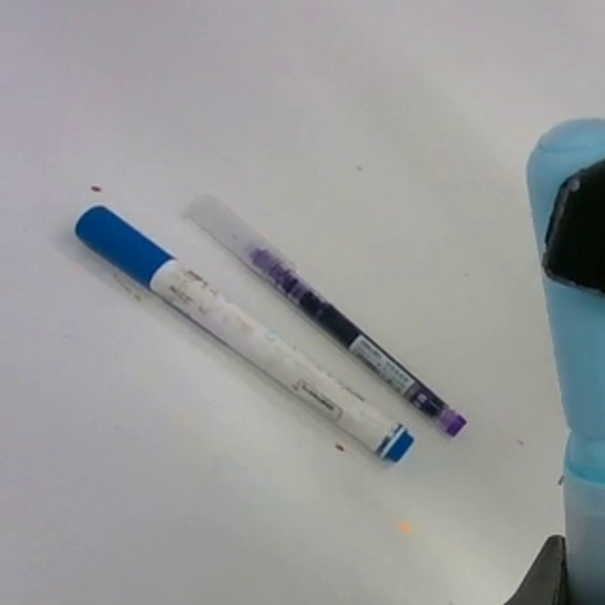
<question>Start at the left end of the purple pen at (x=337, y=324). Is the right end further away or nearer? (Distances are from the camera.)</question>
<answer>nearer</answer>
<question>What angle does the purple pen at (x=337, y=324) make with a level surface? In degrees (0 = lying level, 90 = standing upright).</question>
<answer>2 degrees</answer>
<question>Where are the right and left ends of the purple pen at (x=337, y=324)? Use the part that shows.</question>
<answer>(x=460, y=430) and (x=194, y=201)</answer>
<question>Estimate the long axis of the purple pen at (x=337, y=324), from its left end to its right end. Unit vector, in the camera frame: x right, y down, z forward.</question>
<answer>x=0.71, y=0.64, z=-0.30</answer>
